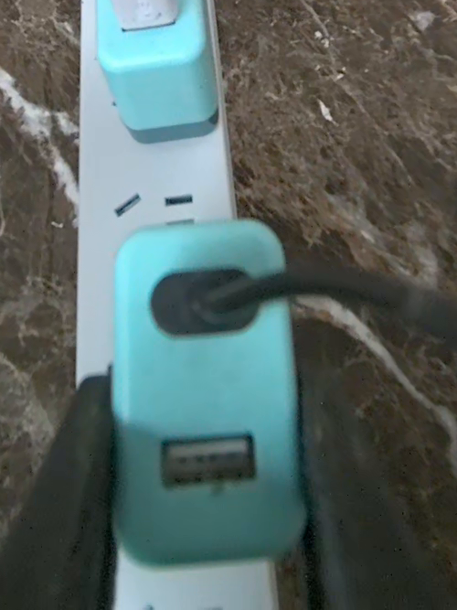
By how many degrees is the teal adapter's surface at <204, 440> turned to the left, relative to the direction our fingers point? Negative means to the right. 0
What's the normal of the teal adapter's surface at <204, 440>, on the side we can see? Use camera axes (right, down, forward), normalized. x=0.02, y=0.06, z=-1.00
